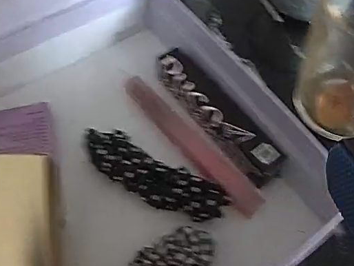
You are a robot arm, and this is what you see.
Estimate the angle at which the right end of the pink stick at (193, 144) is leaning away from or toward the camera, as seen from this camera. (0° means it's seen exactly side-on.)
21 degrees toward
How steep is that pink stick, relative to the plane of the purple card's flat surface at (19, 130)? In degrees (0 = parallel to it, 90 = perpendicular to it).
1 degree
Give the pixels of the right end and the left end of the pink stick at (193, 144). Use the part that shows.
(259, 208) and (128, 78)
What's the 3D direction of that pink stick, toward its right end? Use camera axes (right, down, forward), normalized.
[0.64, 0.66, -0.39]
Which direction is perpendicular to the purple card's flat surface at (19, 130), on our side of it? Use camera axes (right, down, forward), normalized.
[0.01, -0.49, -0.87]
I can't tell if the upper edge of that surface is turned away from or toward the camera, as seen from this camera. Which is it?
away
